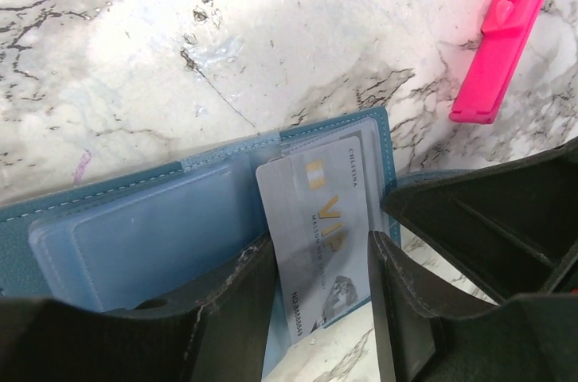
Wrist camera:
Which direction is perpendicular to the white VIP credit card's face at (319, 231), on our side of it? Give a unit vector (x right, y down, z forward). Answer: x=0.51, y=0.15, z=-0.84
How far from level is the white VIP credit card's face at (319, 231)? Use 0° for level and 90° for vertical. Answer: 6°
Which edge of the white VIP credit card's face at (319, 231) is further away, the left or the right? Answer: Right
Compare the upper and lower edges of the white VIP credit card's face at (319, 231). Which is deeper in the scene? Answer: Lower
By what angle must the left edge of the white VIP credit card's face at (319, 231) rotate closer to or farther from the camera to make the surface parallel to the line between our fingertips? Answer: Turn it farther from the camera by 39°
